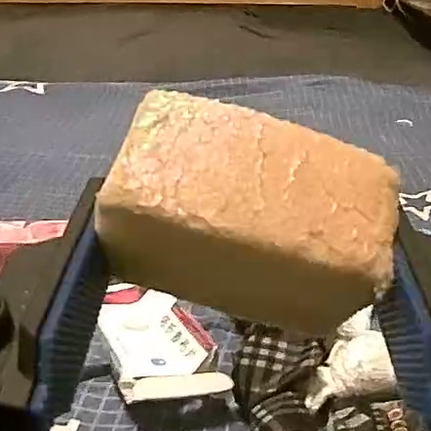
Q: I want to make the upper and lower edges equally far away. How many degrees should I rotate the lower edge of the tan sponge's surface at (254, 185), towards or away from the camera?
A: Turn it 31° away from the camera.
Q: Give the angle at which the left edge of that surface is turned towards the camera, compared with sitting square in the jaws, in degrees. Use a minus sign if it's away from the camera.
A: 8
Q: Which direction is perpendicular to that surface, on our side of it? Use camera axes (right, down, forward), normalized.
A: (0.12, -0.46, -0.88)
